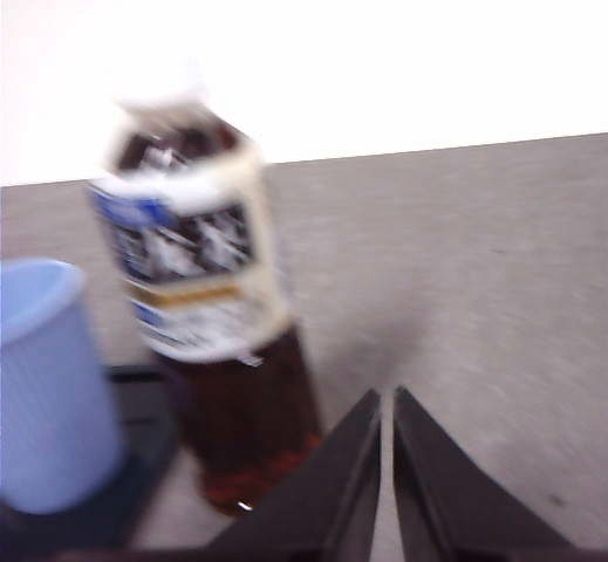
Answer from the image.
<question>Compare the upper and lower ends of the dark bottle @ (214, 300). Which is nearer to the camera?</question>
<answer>upper</answer>
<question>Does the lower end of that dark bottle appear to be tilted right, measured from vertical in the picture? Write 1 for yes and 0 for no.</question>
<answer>1</answer>
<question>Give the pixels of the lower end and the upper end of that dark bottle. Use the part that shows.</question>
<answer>(269, 500) and (156, 93)</answer>
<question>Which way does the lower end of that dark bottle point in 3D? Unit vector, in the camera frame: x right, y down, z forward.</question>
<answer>[0.14, 0.86, 0.49]</answer>
